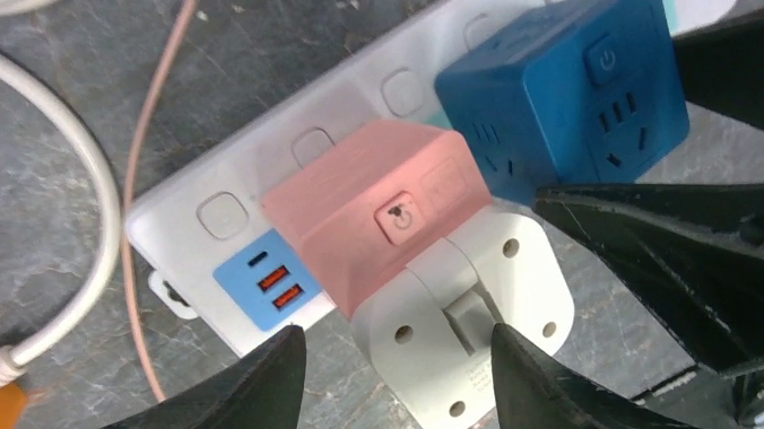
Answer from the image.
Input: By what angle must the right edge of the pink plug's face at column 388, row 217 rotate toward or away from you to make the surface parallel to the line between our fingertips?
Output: turn it 20° toward me
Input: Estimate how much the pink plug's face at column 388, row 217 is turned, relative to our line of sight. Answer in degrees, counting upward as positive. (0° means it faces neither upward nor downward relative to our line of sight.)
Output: -8
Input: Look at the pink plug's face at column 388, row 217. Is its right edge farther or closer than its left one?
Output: farther
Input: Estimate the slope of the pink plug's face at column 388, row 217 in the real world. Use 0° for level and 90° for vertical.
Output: 6°
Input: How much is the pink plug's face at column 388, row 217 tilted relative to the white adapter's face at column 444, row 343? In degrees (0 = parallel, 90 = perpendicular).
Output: 4°
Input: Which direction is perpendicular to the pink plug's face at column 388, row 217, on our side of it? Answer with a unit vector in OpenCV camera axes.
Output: [0.31, 0.13, -0.94]
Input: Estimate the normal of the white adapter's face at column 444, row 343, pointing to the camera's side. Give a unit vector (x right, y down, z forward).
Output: [0.36, 0.17, -0.92]
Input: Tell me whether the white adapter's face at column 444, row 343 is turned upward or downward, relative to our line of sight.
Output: down
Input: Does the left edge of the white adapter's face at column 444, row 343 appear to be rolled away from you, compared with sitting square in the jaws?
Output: no
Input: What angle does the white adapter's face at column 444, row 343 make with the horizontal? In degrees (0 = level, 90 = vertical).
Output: 2°
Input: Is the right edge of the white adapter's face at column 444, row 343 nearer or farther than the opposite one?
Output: farther
